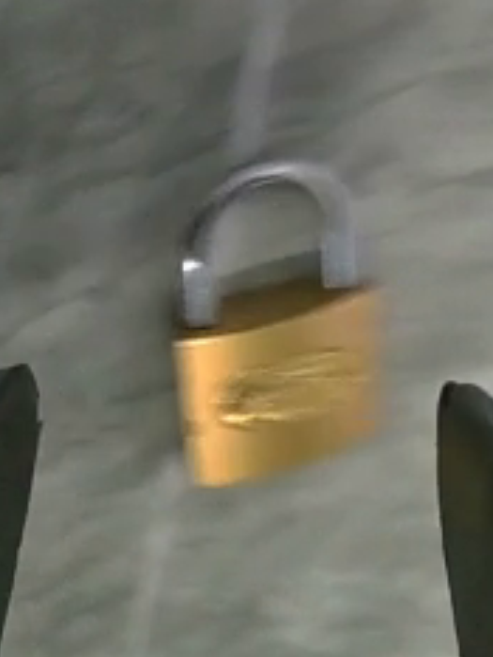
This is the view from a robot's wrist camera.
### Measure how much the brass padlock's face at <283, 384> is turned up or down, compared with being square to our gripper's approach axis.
Up by 26 deg

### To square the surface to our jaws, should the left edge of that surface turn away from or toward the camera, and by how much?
Turn it away from the camera by 26 deg

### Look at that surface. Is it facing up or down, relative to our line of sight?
Down

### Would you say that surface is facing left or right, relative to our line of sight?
Right

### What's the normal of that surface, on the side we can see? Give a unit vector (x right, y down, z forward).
x=0.40, y=0.41, z=-0.82

